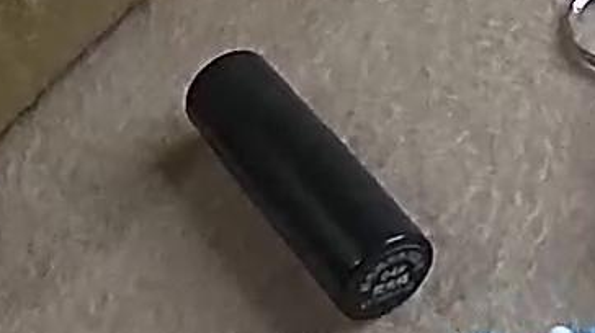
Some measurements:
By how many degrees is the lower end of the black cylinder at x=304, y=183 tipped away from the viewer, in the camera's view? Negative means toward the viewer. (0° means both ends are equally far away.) -37
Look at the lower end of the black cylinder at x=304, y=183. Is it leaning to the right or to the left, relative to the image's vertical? To the right.
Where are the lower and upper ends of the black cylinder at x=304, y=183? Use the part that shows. x=402, y=303 and x=208, y=63
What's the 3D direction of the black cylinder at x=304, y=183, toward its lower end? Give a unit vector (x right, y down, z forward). (0.50, 0.62, -0.60)
